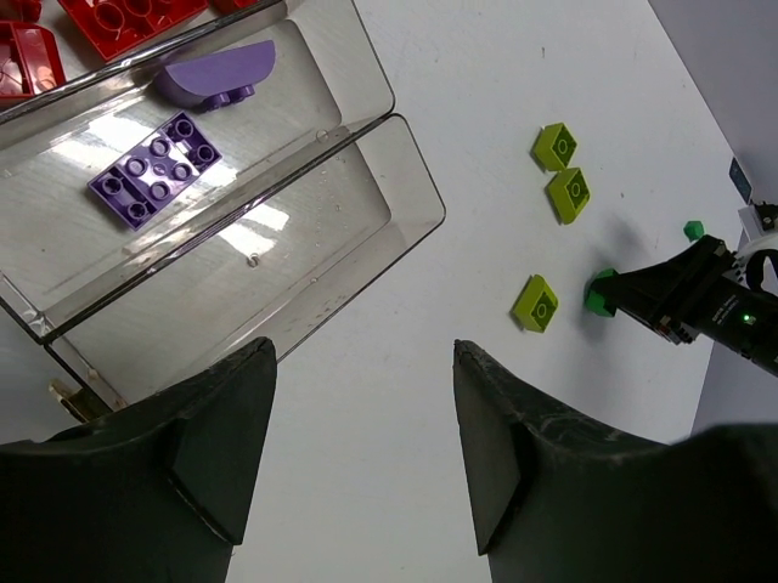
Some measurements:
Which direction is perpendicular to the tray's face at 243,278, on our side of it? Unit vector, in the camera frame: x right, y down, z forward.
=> (0.60, 0.10, -0.79)
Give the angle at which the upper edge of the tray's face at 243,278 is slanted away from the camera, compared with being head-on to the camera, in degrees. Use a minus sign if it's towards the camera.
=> -5
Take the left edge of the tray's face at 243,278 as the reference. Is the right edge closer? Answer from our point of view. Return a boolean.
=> false
